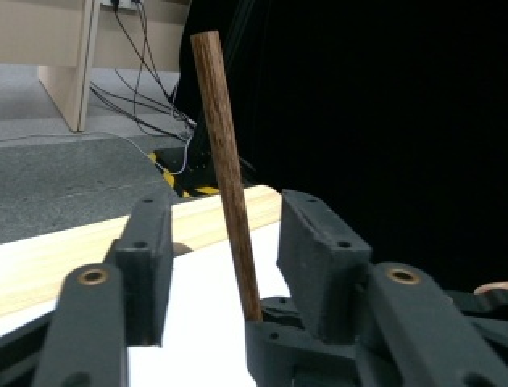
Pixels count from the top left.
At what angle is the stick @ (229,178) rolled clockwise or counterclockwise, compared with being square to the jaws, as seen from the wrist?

CCW by 11 deg.

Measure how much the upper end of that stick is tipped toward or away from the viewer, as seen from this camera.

Toward by 24 deg.

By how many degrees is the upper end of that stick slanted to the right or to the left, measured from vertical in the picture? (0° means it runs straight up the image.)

Left by 9 deg.

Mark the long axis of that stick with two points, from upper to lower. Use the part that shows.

(204,31) and (252,321)

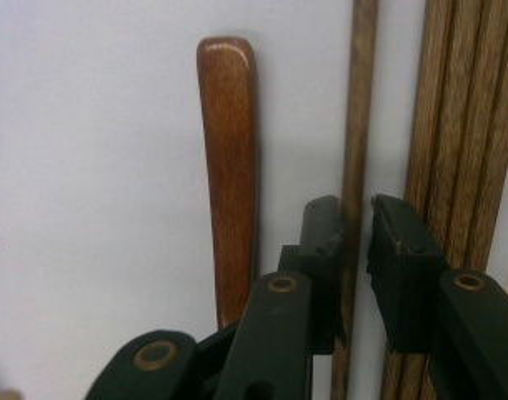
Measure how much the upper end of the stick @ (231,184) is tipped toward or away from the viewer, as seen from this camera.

Toward by 11 deg.

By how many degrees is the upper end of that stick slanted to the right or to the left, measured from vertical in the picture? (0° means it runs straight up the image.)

Left by 1 deg.

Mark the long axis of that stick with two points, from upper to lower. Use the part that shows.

(229,38) and (235,325)

